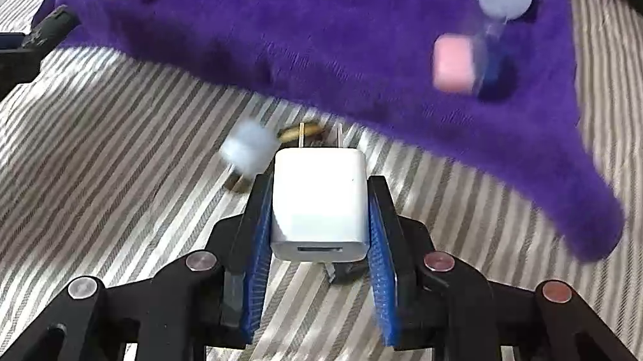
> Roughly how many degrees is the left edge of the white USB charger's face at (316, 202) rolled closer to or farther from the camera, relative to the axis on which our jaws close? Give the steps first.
Normal (right, down, forward): (-0.09, -0.40, -0.91)
Line between the fingertips: (1.00, 0.00, 0.00)
Result: 5° farther.
